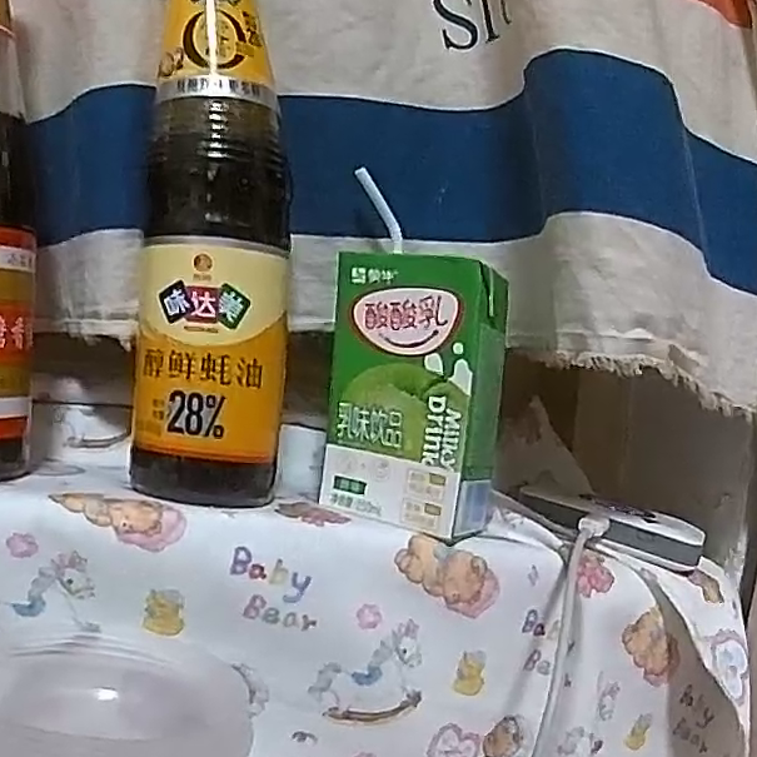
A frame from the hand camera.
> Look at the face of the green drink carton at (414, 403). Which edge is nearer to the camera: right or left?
the right edge
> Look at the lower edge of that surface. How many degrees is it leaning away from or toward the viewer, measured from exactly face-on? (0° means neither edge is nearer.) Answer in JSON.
{"direction": "toward", "degrees": 4}
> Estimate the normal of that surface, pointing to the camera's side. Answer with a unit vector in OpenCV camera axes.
[-0.45, -0.09, -0.89]
